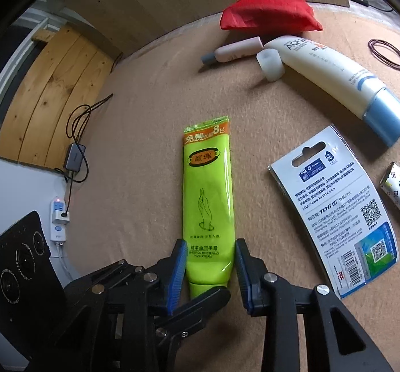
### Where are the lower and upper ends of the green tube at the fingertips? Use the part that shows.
(212, 297) and (204, 116)

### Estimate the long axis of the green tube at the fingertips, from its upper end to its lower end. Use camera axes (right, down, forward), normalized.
(0.02, 0.94, -0.34)

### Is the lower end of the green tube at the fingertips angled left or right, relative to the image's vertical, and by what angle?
right by 2 deg

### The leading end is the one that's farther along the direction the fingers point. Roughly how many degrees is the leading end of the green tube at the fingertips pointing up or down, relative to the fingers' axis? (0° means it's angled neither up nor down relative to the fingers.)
up by 60 deg

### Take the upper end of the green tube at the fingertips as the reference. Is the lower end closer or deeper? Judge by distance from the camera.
closer

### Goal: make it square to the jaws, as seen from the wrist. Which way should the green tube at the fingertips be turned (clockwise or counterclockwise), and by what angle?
turn it clockwise by 3 deg

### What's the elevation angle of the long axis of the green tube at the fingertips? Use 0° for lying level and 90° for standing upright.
5 deg

